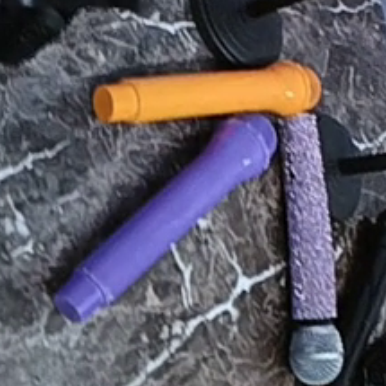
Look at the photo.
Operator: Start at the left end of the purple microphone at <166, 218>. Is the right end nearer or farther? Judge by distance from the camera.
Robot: Farther
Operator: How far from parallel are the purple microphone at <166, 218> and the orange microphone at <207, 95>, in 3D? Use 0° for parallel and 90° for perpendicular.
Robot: 23 degrees
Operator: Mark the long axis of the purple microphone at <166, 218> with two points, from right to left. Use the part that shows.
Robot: <269, 122> and <63, 315>
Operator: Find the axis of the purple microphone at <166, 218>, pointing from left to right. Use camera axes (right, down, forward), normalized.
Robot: (0.58, -0.54, 0.61)
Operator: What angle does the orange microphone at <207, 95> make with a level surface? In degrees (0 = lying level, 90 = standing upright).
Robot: 4 degrees
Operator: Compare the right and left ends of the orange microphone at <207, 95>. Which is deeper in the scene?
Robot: Right
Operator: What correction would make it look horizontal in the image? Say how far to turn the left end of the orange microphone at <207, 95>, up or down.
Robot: Turn it up by 4 degrees
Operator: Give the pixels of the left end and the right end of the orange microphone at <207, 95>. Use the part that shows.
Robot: <94, 107> and <320, 89>
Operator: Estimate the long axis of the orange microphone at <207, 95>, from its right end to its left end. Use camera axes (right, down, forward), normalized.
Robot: (-0.72, 0.16, -0.68)
